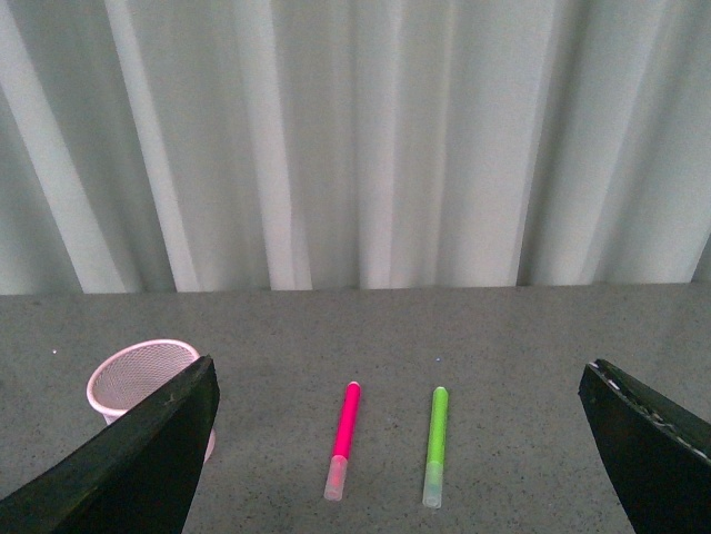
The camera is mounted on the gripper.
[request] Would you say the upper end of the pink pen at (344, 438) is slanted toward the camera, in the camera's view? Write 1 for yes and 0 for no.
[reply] 0
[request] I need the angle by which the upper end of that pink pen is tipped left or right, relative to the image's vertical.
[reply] right by 12 degrees
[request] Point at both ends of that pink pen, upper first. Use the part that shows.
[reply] (355, 382) and (331, 500)
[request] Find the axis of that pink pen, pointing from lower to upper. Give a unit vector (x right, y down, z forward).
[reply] x=0.15, y=-0.52, z=0.84
